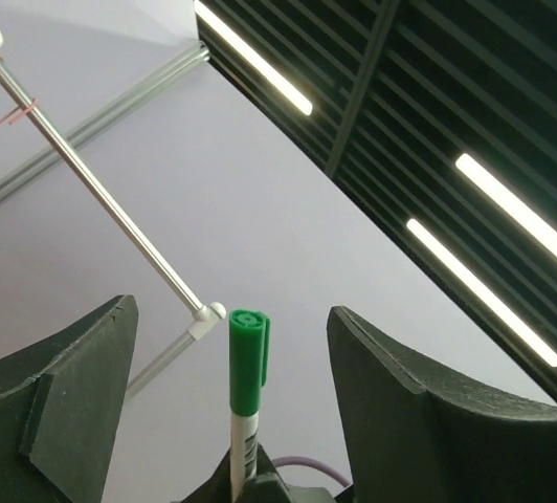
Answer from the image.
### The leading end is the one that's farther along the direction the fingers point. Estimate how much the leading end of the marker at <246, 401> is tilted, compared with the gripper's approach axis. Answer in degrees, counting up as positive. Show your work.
Ends: upper <251, 310>; lower <241, 502>
Axis, lower to upper (right, down, forward): (0.07, -0.87, -0.49)
Fingers: (-0.05, -0.76, 0.65)
Result: 70

